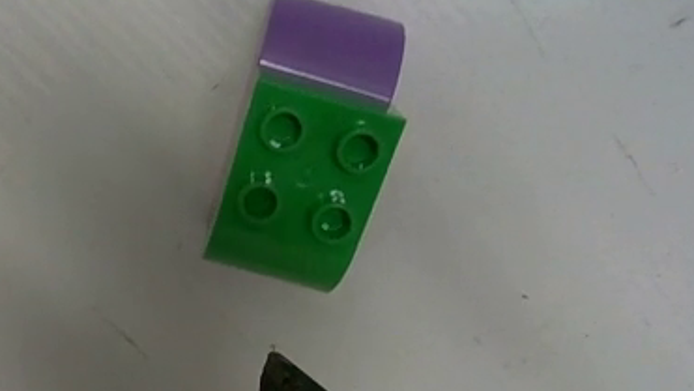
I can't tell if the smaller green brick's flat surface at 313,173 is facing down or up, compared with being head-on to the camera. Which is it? Down.
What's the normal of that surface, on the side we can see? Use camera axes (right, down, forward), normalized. x=0.13, y=0.30, z=-0.94
